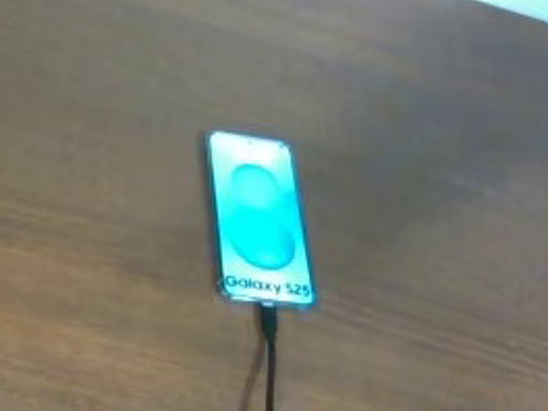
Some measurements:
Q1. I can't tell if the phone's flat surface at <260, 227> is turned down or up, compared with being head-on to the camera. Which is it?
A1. up

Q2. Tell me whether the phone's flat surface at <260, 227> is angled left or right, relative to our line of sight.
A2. right

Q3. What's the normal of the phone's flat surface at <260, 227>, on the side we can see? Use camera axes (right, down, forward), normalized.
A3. (0.48, -0.56, -0.68)

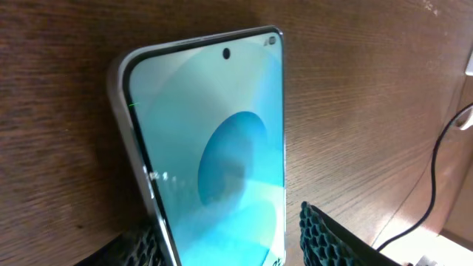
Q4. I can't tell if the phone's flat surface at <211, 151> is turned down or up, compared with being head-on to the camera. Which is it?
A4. down

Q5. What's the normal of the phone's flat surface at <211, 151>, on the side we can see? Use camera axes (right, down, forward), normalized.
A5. (0.67, 0.25, -0.70)

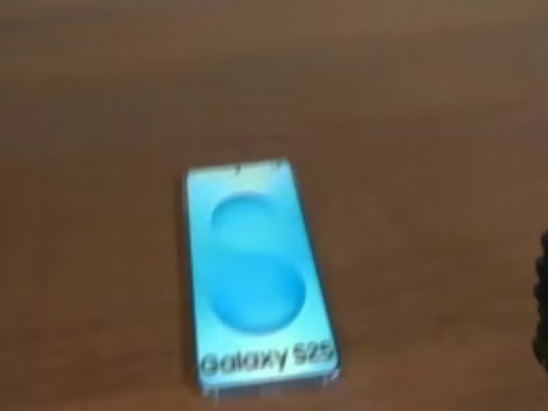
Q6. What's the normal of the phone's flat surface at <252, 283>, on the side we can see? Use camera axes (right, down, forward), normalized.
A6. (-0.01, -0.69, -0.72)

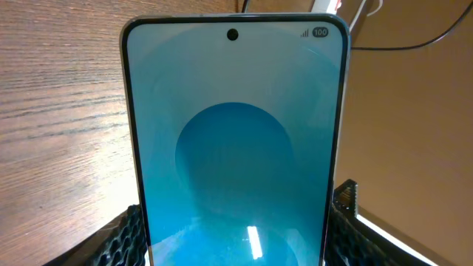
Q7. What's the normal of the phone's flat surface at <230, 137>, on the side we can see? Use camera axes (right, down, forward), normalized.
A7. (-0.03, 0.25, -0.97)

